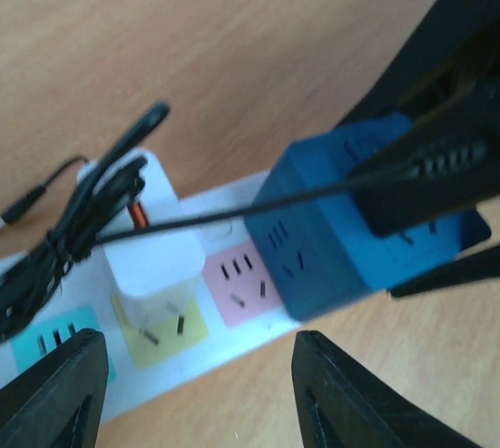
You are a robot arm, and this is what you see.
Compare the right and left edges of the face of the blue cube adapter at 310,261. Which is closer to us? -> Right.
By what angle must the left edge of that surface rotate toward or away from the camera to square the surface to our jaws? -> Turn it toward the camera by 64 degrees.
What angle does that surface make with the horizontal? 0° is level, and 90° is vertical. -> 89 degrees.
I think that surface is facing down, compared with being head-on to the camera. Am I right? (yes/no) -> Yes.
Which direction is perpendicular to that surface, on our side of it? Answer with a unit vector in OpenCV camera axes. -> x=-0.85, y=0.30, z=-0.43
